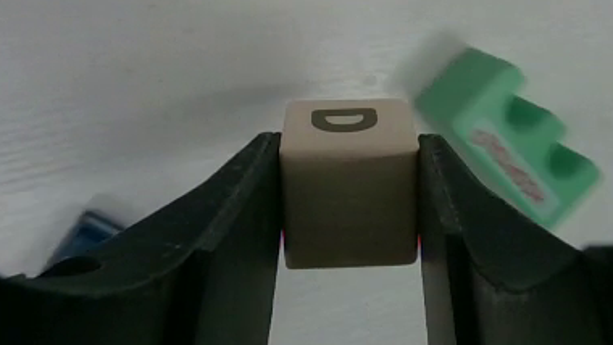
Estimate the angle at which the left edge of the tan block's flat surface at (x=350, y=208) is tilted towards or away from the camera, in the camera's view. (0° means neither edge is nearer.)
2° away.
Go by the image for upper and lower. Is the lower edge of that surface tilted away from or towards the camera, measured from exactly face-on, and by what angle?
31° away.
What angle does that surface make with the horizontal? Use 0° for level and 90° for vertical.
21°.
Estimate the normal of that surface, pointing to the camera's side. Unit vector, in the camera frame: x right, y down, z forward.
(-0.09, 0.46, -0.88)
